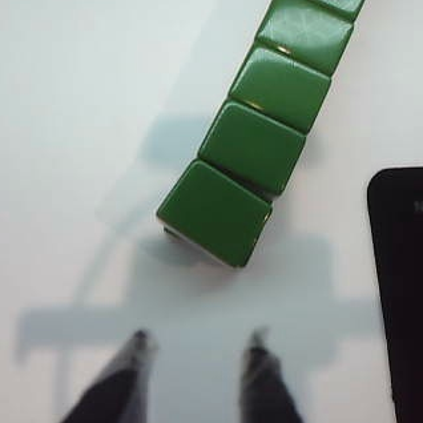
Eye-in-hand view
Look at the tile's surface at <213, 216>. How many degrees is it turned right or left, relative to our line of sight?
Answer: Right by 4°.
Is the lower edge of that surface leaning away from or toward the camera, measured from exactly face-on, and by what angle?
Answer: Toward by 7°.
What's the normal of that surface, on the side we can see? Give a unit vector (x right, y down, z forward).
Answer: x=0.07, y=-0.13, z=-0.99
